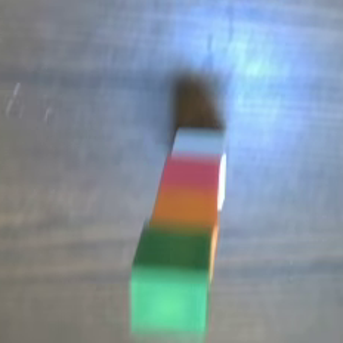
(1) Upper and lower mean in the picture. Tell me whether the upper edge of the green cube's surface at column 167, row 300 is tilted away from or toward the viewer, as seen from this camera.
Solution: toward the viewer
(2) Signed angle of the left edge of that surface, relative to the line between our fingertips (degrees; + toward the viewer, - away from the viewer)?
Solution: -3
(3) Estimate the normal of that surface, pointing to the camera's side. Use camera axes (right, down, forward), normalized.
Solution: x=-0.09, y=0.51, z=-0.86
